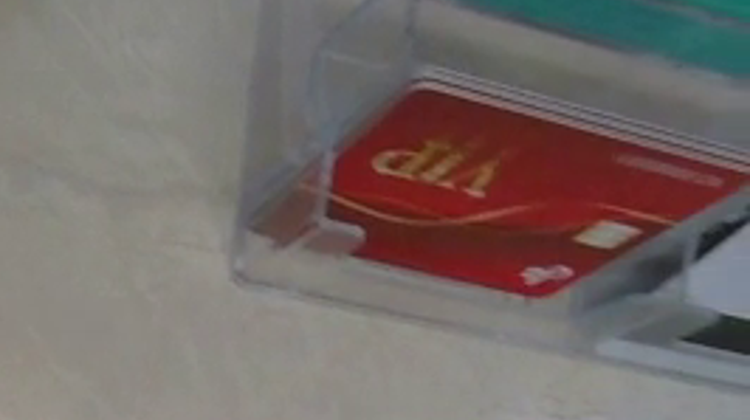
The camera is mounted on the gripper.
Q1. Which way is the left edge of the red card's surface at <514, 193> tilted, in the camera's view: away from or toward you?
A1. toward

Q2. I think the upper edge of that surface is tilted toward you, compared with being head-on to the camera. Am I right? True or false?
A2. true

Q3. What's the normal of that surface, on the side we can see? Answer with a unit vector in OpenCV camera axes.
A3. (0.13, 0.82, -0.56)

